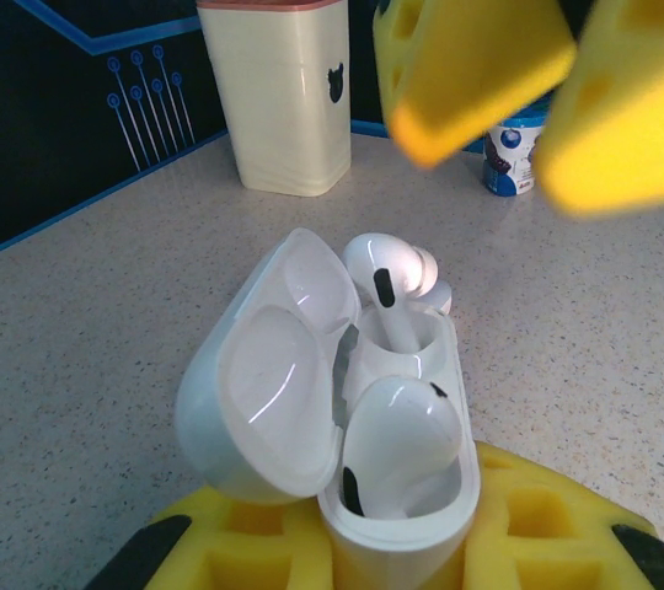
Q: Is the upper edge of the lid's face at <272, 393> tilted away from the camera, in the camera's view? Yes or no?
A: yes
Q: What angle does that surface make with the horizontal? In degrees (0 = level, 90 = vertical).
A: 55°
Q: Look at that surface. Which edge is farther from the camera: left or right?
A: right
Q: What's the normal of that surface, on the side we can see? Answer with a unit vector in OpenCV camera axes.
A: x=0.77, y=-0.54, z=-0.35
